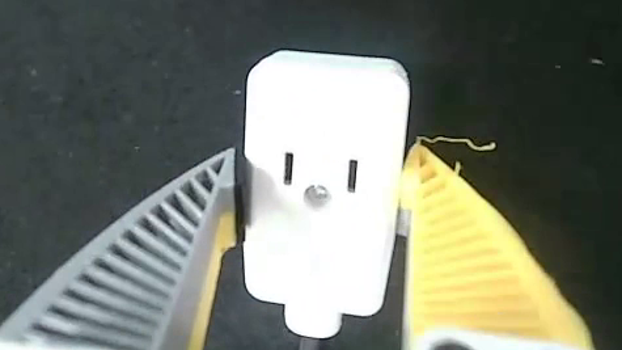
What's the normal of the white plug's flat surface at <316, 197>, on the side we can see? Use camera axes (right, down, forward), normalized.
x=-0.11, y=0.41, z=-0.91
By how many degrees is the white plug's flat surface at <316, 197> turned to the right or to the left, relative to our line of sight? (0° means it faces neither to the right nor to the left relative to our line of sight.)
6 degrees to the left
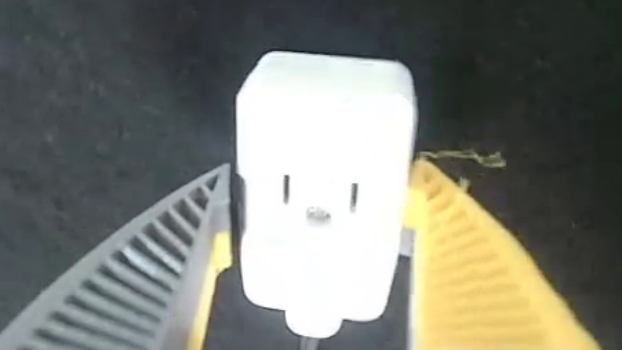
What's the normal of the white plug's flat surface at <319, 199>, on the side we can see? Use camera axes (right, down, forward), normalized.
x=-0.11, y=0.52, z=-0.85
